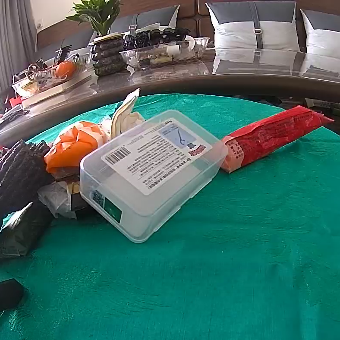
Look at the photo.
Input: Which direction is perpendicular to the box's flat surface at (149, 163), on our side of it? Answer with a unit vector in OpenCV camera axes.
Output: [0.23, -0.62, -0.75]
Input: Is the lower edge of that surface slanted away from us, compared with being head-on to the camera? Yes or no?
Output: No
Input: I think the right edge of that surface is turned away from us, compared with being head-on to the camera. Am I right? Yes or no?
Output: Yes
